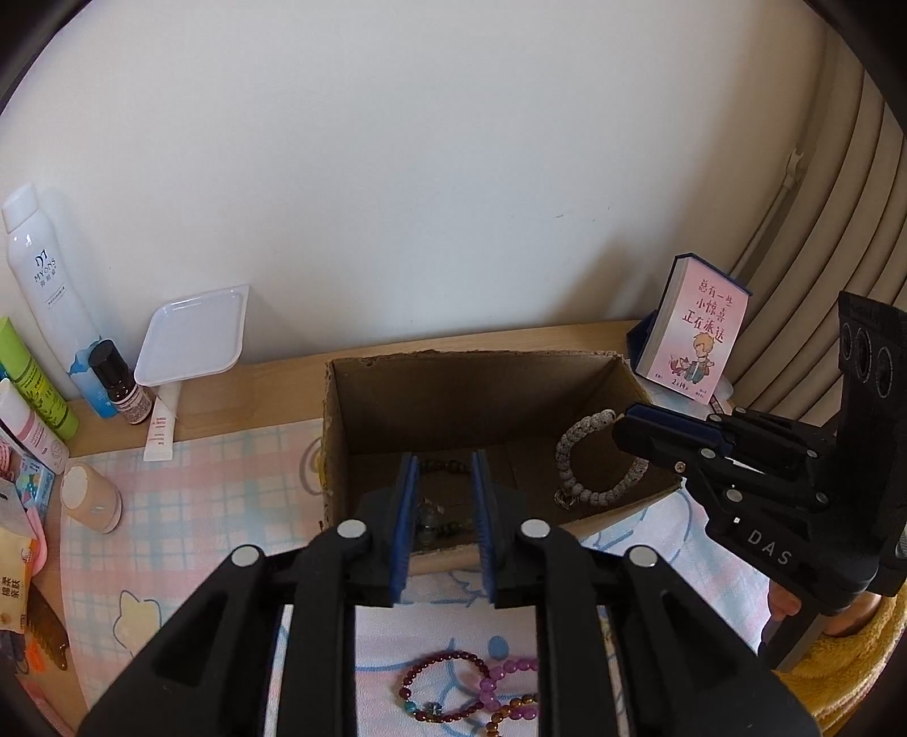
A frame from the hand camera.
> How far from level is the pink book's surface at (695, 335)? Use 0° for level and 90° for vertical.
62°.
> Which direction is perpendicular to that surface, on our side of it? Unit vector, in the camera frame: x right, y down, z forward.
[-0.16, 0.29, -0.94]
